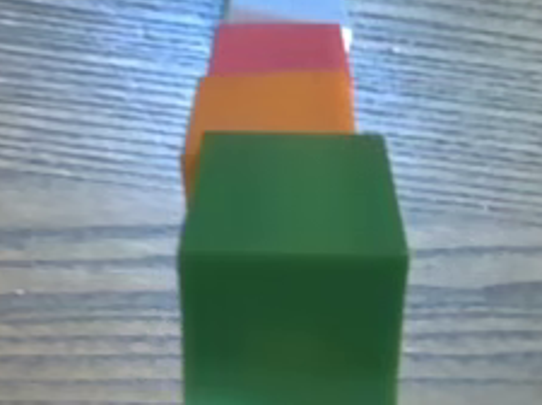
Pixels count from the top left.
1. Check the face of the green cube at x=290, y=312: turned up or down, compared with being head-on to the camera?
down
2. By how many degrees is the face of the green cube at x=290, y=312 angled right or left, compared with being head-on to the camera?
2 degrees left
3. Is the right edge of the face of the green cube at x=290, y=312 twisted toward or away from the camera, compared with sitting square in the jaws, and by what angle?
2 degrees toward
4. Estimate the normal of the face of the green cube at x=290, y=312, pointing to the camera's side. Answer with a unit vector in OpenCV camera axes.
(-0.04, 0.52, -0.85)
